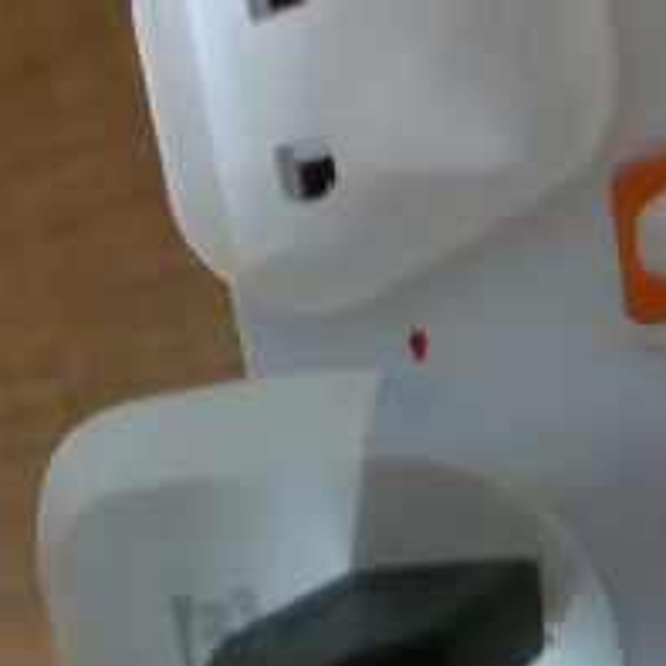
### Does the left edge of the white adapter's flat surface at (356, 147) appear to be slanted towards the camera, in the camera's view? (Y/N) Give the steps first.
Normal (right, down, forward): [-0.35, 0.06, -0.93]
Result: N

